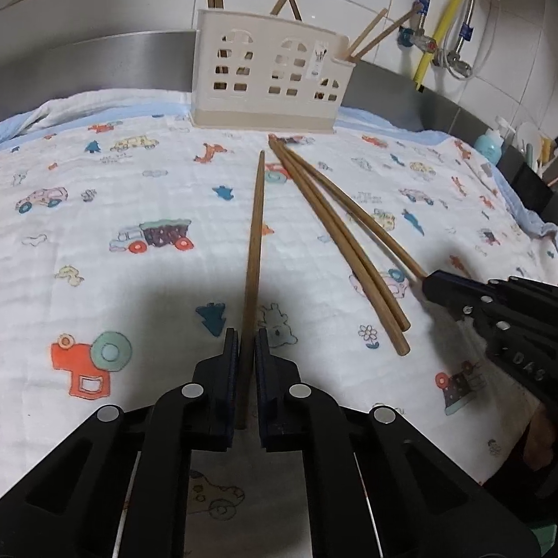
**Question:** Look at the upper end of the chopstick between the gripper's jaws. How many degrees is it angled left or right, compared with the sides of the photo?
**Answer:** right by 5°

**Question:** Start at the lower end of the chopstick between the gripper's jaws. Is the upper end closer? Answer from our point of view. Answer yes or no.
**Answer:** no

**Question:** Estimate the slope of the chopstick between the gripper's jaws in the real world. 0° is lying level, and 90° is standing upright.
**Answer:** 0°

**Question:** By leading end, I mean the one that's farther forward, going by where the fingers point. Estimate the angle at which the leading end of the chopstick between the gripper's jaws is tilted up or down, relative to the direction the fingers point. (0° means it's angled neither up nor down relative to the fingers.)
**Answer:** up by 36°

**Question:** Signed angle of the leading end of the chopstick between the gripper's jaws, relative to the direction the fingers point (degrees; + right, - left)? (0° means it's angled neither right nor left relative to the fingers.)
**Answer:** 6

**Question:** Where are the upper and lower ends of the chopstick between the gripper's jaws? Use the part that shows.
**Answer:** [262, 150] and [239, 428]

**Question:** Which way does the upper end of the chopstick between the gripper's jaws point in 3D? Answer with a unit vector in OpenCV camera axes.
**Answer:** x=0.01, y=-0.80, z=0.60

